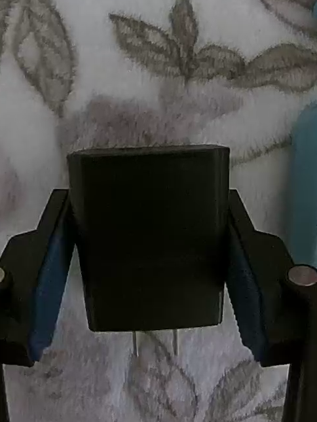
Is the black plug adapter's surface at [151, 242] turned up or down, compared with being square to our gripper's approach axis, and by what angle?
up by 12°

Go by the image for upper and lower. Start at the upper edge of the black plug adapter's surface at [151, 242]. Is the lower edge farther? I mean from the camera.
yep

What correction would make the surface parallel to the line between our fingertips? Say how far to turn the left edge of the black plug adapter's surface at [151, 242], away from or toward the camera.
turn it toward the camera by 2°

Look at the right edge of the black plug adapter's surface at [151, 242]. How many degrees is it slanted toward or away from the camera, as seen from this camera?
0°

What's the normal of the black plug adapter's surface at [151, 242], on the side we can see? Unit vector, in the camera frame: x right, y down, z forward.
x=0.02, y=0.32, z=-0.95

